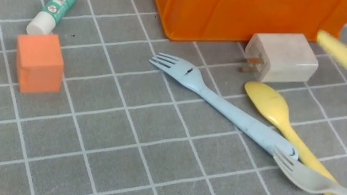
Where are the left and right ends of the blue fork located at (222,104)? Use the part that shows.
(156,51) and (294,162)
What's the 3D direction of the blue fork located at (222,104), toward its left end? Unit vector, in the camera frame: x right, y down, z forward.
x=-0.74, y=-0.63, z=0.21
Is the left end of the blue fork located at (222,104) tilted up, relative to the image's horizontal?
Yes.
